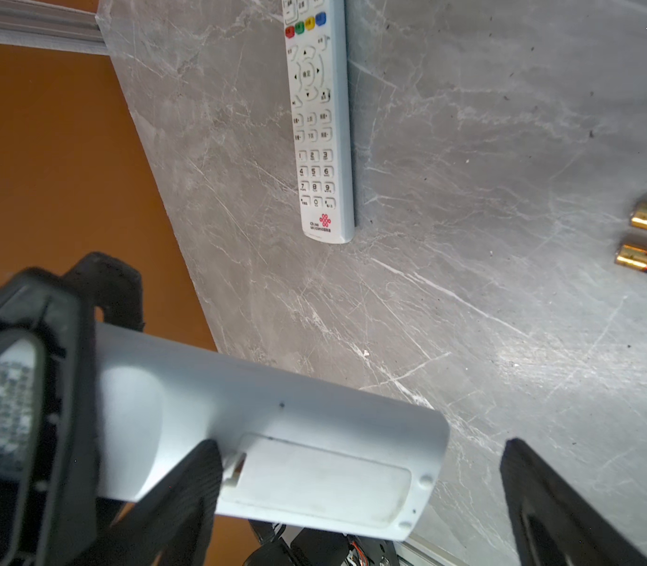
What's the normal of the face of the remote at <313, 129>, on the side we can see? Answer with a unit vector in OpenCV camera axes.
x=-0.73, y=0.30, z=-0.61
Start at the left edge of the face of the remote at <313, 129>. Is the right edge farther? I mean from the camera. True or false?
False
